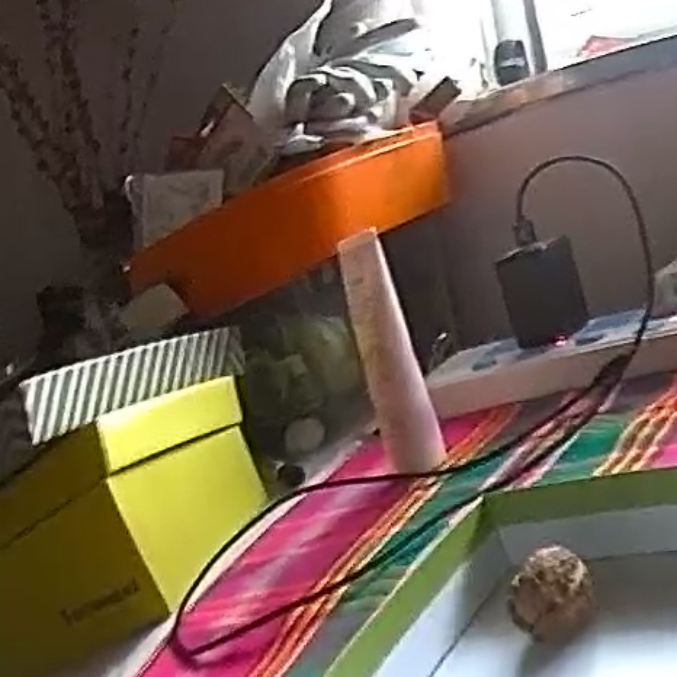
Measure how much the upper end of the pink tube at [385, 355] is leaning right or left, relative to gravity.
Right by 3 deg.
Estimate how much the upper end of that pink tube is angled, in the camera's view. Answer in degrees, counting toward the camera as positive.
6
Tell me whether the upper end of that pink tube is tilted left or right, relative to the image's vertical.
Left.
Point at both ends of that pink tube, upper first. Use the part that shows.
[356, 233] and [422, 476]
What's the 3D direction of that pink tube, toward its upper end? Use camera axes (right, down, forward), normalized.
x=-0.34, y=-0.94, z=-0.06
